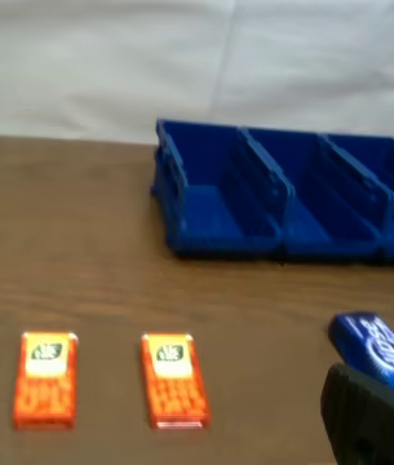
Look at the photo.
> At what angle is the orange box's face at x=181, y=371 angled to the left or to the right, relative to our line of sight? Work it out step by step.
Normal (right, down, forward): x=0.20, y=-0.77, z=-0.60
Result: Right by 14 degrees.
